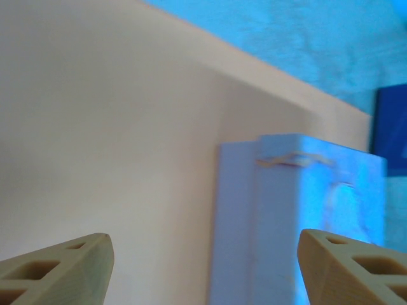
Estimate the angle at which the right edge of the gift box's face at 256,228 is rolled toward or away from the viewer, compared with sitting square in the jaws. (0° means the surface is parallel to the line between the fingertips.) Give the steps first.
Normal (right, down, forward): [-0.80, -0.04, -0.60]
Line between the fingertips: [1.00, 0.01, 0.00]
Result: 53 degrees toward the viewer

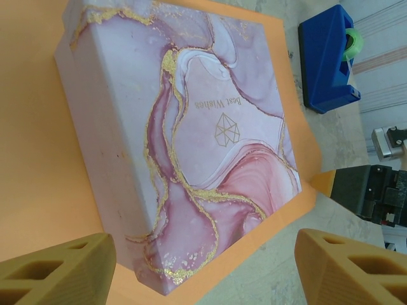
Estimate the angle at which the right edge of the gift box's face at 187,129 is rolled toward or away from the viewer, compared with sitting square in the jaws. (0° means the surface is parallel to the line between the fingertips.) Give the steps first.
Normal (right, down, forward): [0.67, -0.12, -0.73]
Line between the fingertips: [1.00, 0.01, 0.00]
Result: 42 degrees away from the viewer

